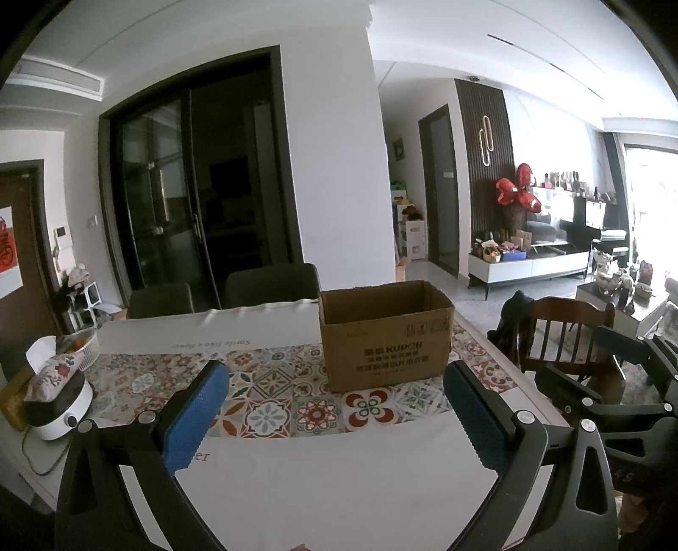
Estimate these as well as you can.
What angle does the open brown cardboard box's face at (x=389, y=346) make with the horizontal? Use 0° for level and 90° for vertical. 88°
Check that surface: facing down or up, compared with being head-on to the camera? Down
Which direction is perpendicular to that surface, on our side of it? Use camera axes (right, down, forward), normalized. [0.06, 0.32, -0.94]
